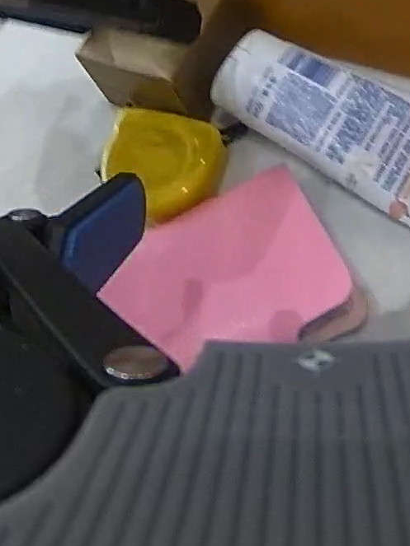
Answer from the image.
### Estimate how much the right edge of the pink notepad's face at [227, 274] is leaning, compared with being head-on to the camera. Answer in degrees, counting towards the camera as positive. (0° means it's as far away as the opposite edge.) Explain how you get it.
Normal (right, down, forward): [-0.36, -0.34, -0.87]
Result: 21

